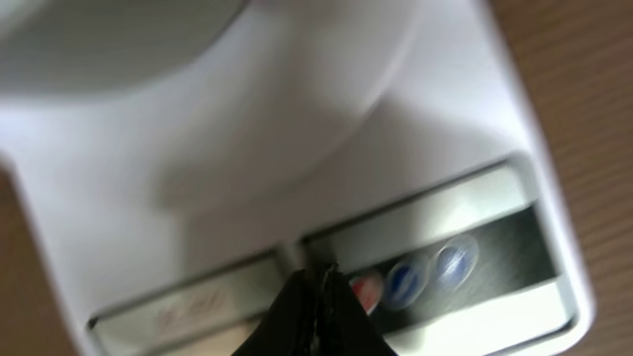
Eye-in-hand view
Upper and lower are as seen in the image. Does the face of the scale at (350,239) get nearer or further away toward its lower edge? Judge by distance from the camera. further away
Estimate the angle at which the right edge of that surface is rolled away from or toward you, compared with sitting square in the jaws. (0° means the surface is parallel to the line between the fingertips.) 3° toward
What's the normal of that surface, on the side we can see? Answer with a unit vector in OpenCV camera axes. (-0.06, 0.09, -0.99)
